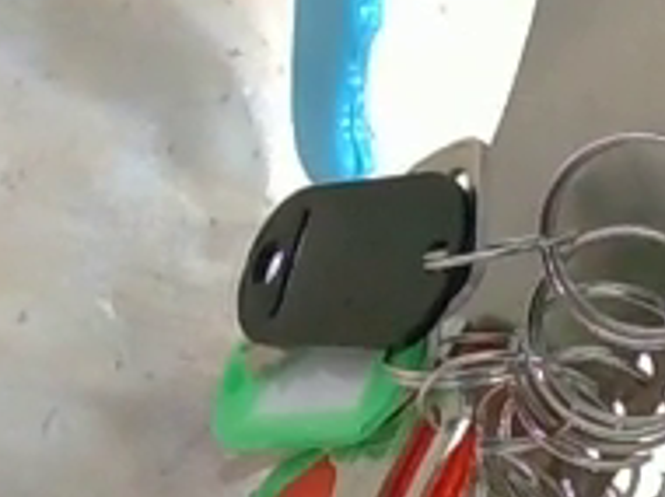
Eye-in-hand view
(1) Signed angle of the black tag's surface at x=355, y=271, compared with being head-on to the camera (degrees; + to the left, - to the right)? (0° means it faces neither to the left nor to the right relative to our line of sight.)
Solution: 57
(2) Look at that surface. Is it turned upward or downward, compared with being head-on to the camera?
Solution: up
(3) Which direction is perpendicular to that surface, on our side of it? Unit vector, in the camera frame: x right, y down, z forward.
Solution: x=-0.81, y=-0.30, z=-0.50
